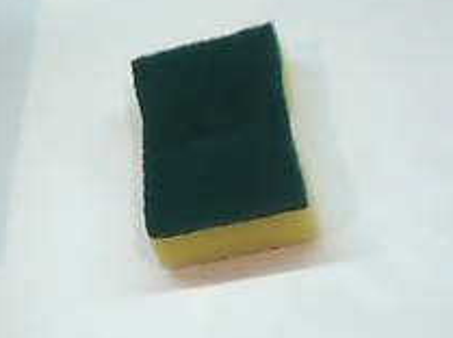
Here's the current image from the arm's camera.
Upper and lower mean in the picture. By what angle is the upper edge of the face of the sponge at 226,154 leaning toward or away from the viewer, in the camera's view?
33 degrees away.
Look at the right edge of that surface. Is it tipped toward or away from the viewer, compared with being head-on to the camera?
Toward.
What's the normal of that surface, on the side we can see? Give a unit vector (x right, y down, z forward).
(-0.22, -0.53, -0.82)
